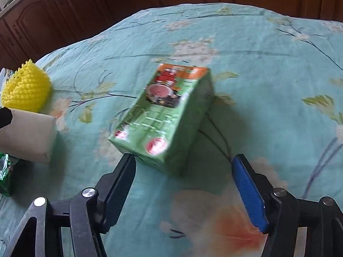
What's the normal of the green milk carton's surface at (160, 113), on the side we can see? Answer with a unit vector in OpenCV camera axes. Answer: x=-0.26, y=-0.52, z=-0.82
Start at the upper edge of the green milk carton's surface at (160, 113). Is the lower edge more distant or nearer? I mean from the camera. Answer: nearer
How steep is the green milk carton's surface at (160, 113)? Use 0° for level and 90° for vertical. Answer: 1°
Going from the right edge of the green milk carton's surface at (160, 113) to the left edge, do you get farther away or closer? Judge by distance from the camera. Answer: farther away
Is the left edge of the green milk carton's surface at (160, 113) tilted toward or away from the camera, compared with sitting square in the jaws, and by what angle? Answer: away by 12°
